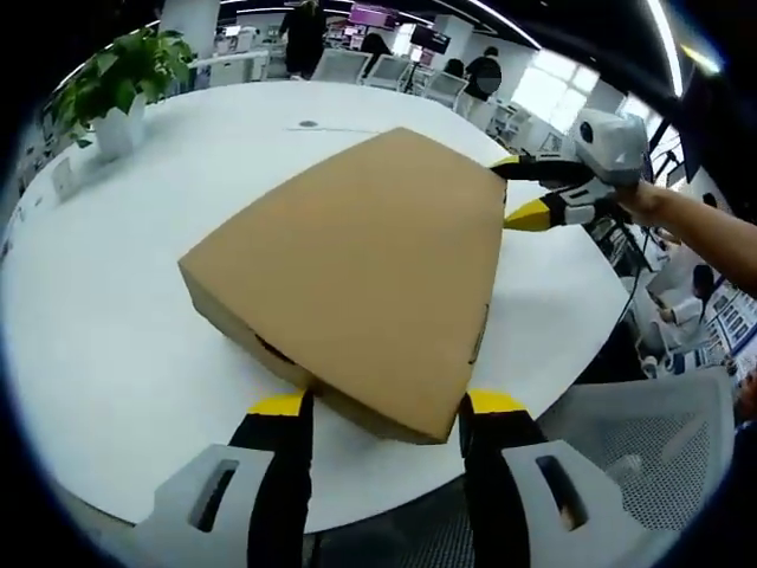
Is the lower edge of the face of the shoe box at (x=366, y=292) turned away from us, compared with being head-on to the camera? No.
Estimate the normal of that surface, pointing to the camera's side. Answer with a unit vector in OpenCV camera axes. [0.24, -0.56, -0.80]
